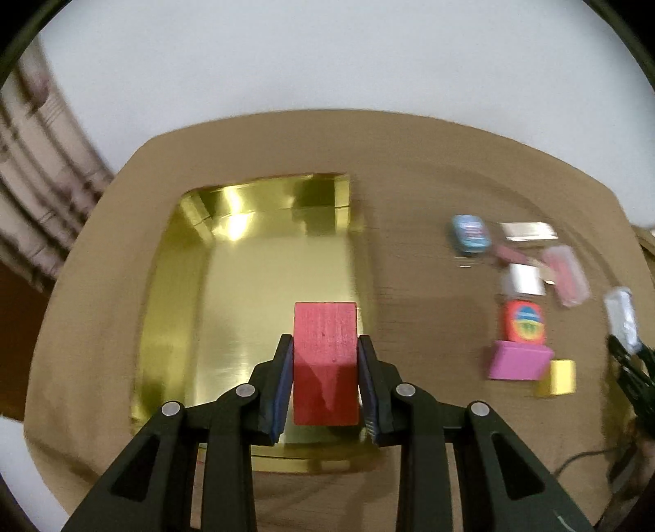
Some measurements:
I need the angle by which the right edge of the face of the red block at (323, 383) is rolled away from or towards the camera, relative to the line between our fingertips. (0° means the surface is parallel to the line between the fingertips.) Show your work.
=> Normal (right, down, forward): x=-0.04, y=-0.37, z=-0.93
Line between the fingertips: x=1.00, y=0.01, z=0.02
Result: Towards by 3°
